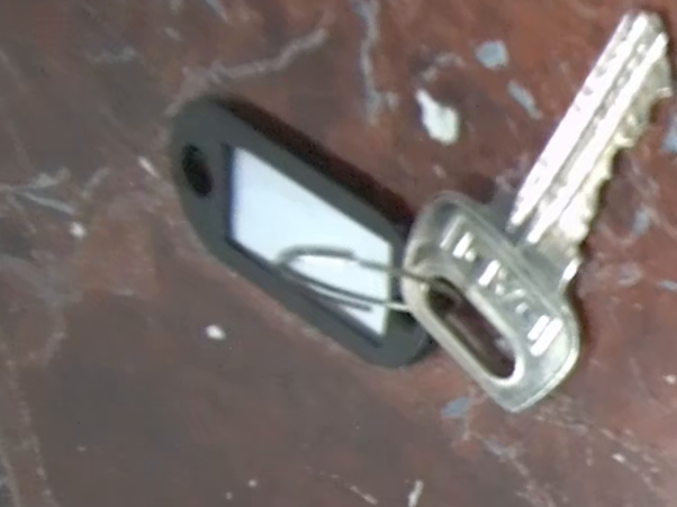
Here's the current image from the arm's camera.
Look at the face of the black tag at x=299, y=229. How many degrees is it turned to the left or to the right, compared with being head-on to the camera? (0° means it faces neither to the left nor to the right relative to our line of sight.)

60° to the left.

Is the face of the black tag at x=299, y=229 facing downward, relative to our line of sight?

Yes.

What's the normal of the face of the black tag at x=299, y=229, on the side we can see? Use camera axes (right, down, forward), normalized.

(-0.84, 0.14, -0.52)

